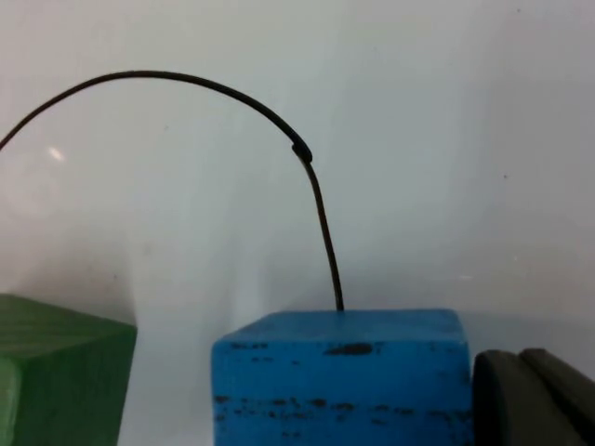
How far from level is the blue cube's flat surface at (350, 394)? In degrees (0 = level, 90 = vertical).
1 degree
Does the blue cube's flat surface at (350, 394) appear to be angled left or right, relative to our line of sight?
Left
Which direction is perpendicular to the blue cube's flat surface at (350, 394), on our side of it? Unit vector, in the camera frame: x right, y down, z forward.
x=-0.24, y=-0.09, z=-0.97
